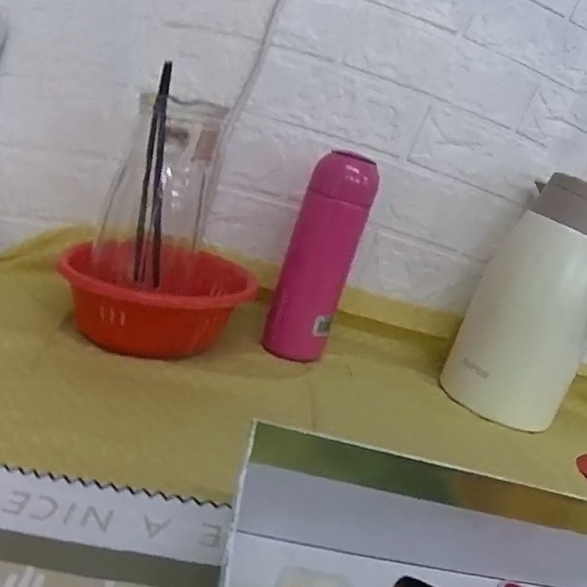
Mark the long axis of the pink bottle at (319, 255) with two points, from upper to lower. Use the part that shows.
(354, 153) and (289, 358)
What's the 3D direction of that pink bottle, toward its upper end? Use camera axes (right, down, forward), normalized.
(0.26, -0.94, -0.22)
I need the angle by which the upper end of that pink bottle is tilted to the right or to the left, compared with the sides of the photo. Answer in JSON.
{"direction": "right", "degrees": 18}
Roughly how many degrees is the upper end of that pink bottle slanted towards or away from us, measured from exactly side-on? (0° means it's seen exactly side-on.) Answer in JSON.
{"direction": "towards", "degrees": 9}
